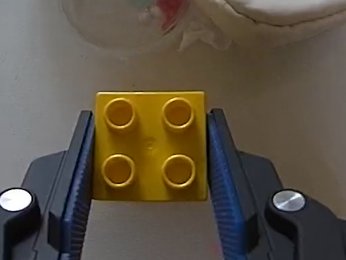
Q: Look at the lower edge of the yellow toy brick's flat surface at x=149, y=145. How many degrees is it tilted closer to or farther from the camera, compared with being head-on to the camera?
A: closer by 8 degrees
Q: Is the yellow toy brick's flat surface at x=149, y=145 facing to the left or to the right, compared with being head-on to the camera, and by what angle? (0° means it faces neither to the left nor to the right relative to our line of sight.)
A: left by 4 degrees
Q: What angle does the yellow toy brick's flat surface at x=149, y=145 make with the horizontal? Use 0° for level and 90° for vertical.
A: 2 degrees
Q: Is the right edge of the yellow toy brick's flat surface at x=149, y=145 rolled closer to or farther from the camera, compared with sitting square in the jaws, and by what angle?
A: closer by 4 degrees
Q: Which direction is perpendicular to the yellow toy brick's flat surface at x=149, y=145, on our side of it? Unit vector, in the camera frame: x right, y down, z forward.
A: (-0.01, -0.18, -0.98)
